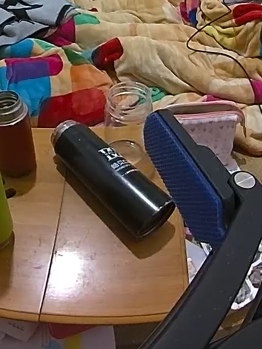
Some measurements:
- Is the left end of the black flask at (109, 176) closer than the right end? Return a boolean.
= False
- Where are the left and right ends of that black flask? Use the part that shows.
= (58, 126) and (160, 225)
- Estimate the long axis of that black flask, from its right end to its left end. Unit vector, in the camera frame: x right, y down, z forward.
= (-0.66, -0.61, 0.44)
